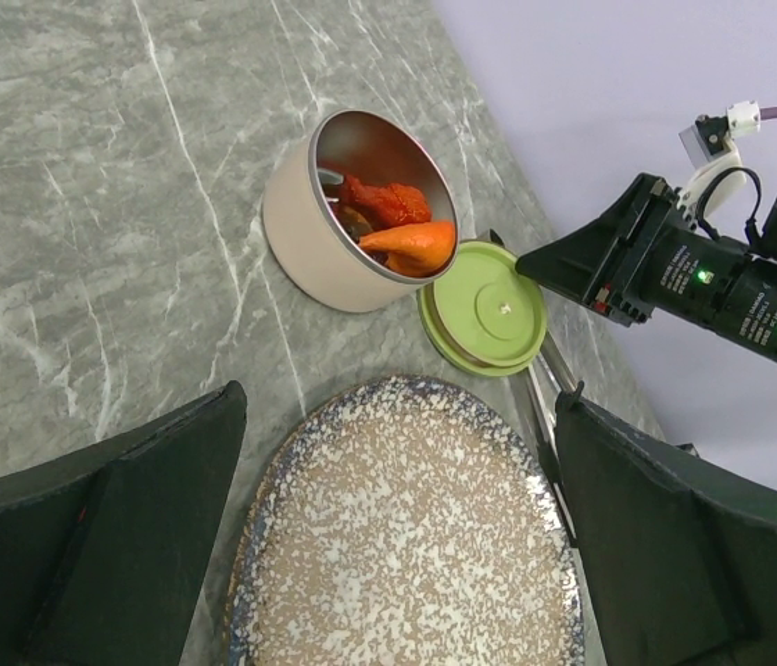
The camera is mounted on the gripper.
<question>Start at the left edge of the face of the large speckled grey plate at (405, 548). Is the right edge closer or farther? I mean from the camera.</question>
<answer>farther</answer>
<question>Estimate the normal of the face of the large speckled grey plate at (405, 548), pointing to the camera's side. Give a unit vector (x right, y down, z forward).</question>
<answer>[0.64, -0.31, -0.70]</answer>
